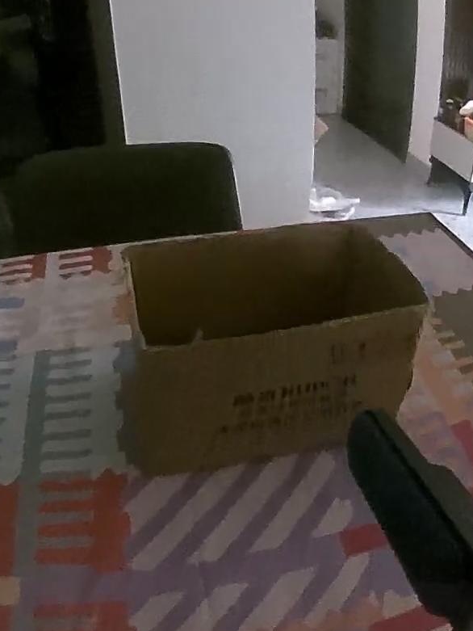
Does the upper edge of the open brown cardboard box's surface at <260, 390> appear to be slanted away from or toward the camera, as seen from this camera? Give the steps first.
Normal (right, down, forward): x=0.23, y=0.61, z=-0.76
Result: Toward the camera.
